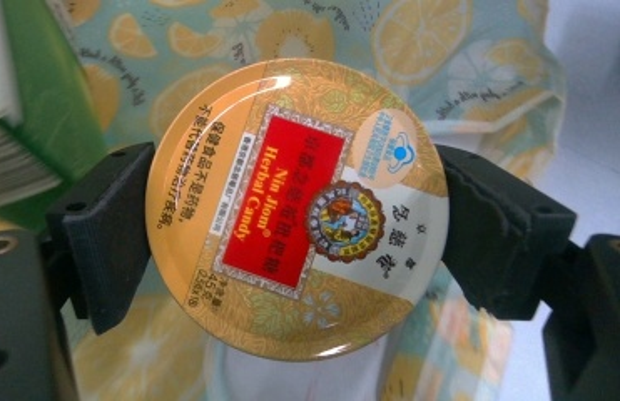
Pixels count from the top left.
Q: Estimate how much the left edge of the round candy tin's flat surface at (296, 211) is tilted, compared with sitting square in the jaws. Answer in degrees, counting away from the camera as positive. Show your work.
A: Normal (right, down, forward): (0.10, -0.06, -0.99)
Line between the fingertips: (0.99, 0.00, 0.12)
Result: 1
